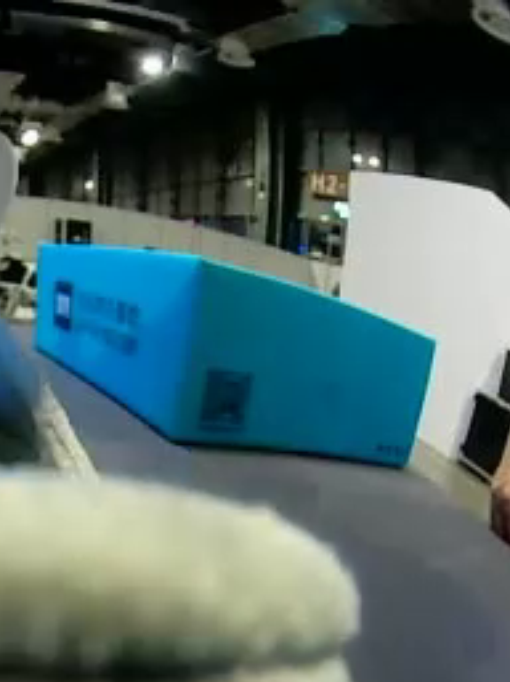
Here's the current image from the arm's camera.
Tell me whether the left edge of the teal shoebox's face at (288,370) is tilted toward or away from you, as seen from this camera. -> toward
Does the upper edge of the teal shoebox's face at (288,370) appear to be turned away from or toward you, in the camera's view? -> toward
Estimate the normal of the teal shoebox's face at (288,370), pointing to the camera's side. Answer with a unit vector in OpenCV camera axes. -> [0.60, 0.20, -0.78]
